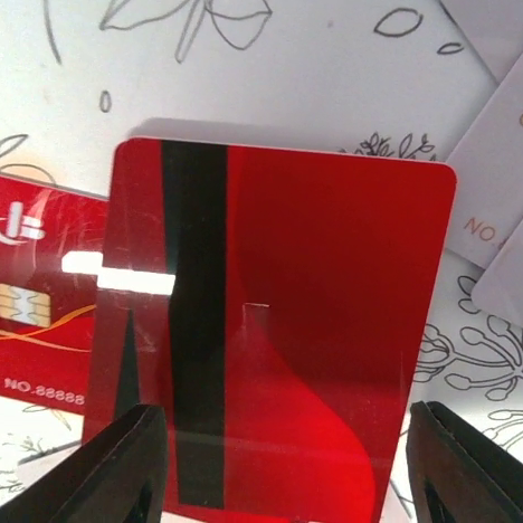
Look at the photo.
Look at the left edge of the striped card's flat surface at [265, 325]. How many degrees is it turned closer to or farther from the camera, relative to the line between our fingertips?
farther by 4 degrees

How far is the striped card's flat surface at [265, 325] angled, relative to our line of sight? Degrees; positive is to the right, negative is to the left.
-9

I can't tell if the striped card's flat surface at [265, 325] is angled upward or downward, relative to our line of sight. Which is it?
down

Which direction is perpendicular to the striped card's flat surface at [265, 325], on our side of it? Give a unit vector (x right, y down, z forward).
x=-0.14, y=0.42, z=-0.90

